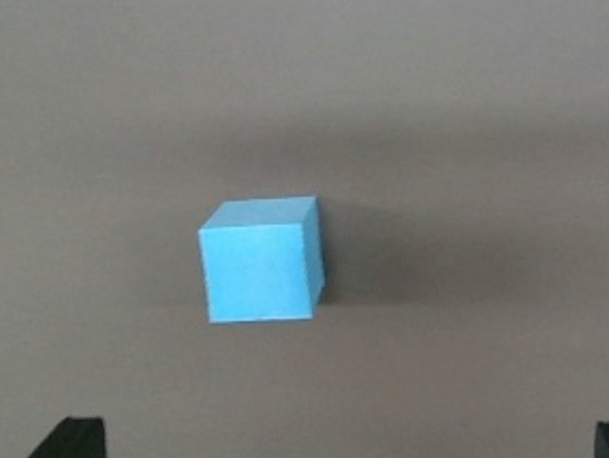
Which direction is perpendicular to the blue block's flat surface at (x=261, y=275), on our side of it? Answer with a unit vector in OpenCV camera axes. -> [-0.15, 0.25, -0.96]
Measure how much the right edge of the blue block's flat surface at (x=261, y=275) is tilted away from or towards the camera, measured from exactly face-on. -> 12 degrees towards the camera.
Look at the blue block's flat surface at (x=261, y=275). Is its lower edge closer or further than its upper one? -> Further.
